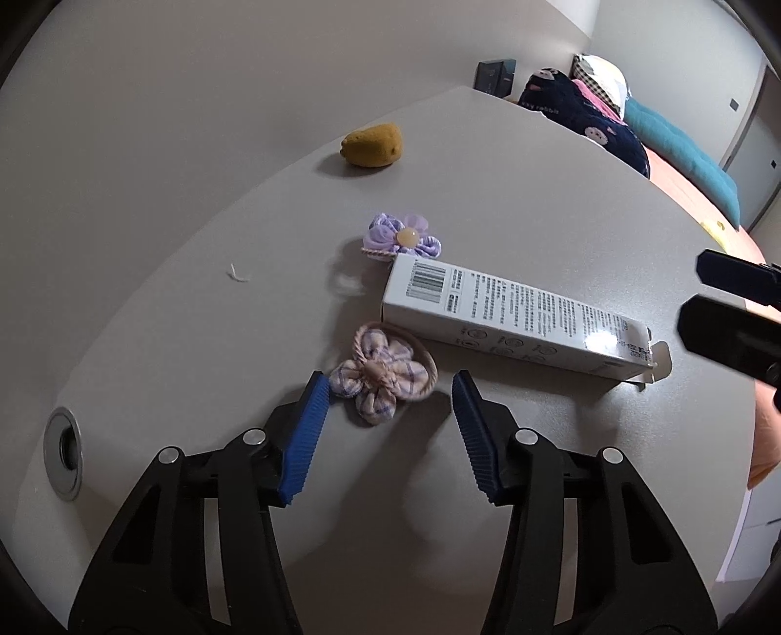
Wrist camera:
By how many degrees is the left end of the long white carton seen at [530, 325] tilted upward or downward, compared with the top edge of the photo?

up by 15 deg

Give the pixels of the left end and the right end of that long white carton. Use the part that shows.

[384, 287] and [671, 365]

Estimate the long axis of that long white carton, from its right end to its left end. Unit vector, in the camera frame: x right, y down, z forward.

(-0.97, -0.24, 0.09)

